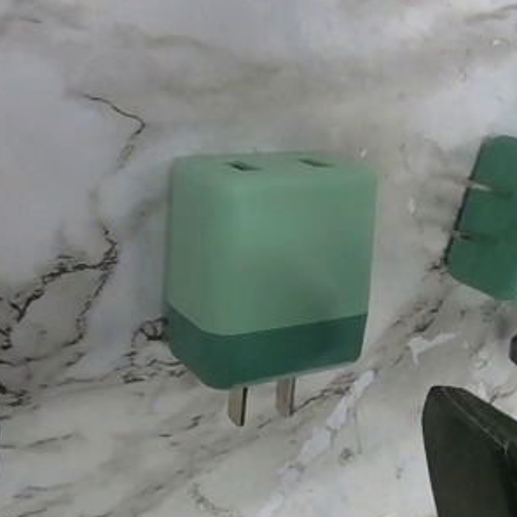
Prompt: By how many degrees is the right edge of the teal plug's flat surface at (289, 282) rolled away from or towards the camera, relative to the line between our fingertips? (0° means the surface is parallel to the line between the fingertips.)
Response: away by 27°

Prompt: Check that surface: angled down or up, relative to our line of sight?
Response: down

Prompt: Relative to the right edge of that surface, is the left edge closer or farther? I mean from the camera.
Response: closer

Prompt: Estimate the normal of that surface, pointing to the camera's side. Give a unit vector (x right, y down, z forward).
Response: x=0.48, y=0.25, z=-0.84

